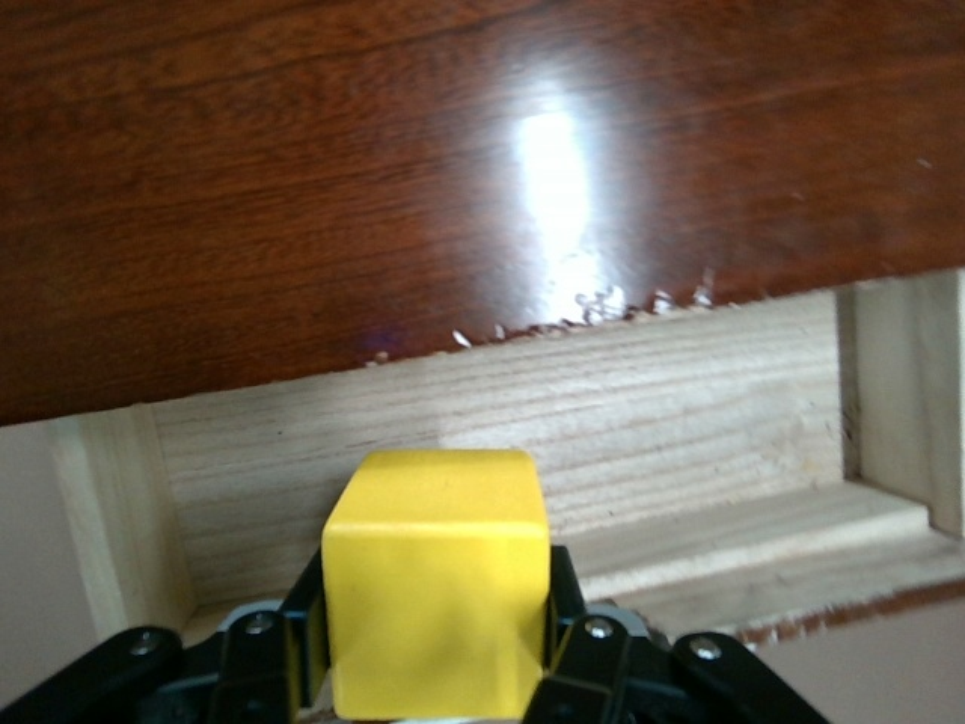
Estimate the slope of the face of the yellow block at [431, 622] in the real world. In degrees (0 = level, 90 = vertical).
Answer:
9 deg
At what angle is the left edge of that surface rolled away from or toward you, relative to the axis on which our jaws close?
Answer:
1 deg away from me
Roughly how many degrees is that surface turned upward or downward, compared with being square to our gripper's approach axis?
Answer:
2 deg downward
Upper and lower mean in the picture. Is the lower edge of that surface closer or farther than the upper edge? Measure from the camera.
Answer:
farther
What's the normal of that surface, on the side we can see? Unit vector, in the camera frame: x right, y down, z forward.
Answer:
x=-0.01, y=0.14, z=-0.99
